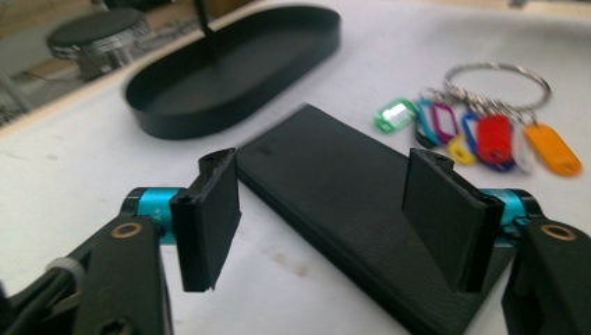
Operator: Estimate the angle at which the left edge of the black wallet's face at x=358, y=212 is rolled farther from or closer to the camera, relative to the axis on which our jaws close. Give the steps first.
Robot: Normal (right, down, forward): [-0.08, -0.66, -0.74]
Line between the fingertips: [1.00, 0.00, 0.00]
Result: 5° farther.
